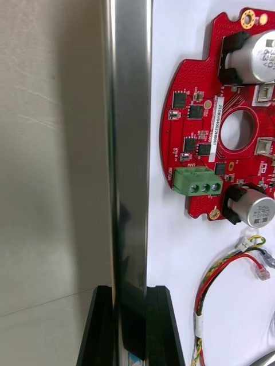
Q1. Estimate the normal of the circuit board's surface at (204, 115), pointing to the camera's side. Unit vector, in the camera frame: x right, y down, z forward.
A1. [0.29, 0.32, -0.90]

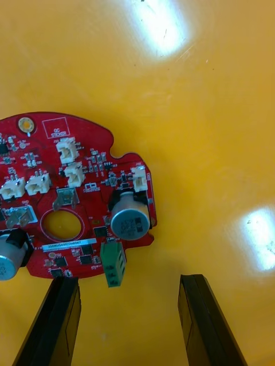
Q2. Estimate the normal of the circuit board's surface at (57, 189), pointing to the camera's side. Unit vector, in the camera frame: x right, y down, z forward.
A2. [0.05, 0.46, -0.89]

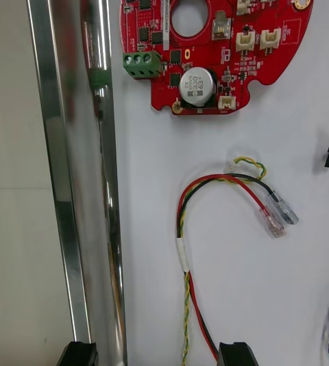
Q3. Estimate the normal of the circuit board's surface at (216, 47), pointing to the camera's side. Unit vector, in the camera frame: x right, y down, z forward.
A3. [-0.28, 0.17, -0.95]

